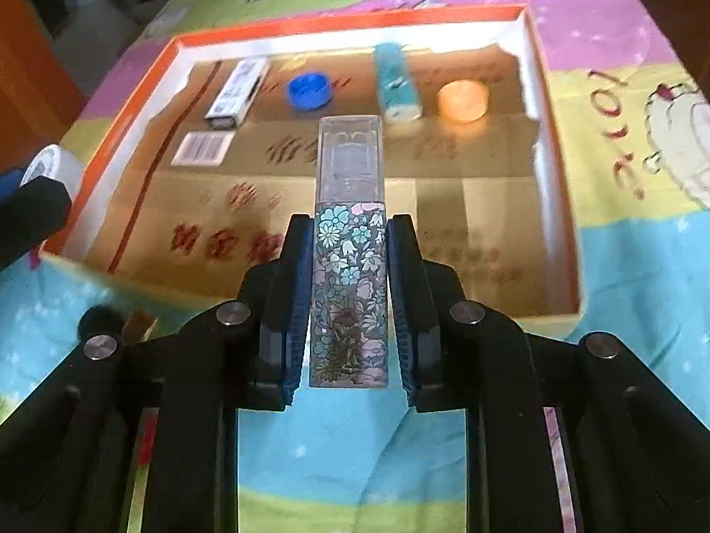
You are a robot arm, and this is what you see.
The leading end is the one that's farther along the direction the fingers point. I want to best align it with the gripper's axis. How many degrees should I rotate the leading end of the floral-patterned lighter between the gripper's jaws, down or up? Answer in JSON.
{"turn": "down", "degrees": 40}
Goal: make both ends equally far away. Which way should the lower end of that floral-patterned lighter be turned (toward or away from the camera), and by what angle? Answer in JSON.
{"turn": "away", "degrees": 19}
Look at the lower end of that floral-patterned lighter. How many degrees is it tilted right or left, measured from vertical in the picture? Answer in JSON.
{"direction": "right", "degrees": 1}
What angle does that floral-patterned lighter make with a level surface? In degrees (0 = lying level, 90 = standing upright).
12 degrees
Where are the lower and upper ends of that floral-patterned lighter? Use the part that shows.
(349, 387) and (346, 116)
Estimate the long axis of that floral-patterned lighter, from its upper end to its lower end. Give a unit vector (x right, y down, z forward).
x=0.02, y=0.96, z=-0.27
